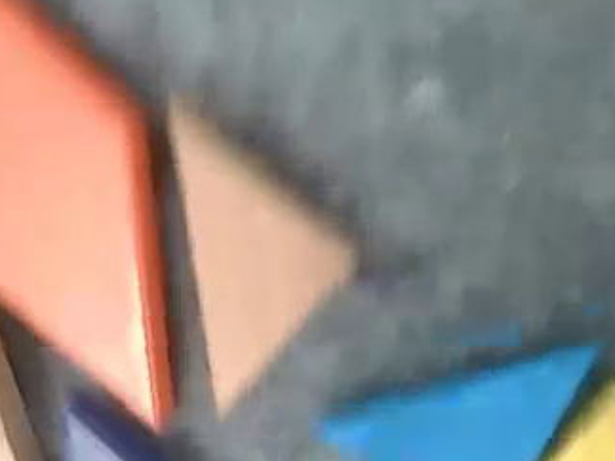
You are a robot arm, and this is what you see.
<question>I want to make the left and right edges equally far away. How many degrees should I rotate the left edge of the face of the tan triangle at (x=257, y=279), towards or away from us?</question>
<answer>Turn it 7 deg towards us.</answer>
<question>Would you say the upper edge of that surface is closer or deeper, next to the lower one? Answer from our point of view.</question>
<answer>Closer.</answer>
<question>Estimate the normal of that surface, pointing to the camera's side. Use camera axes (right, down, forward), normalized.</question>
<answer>(-0.07, 0.25, -0.96)</answer>
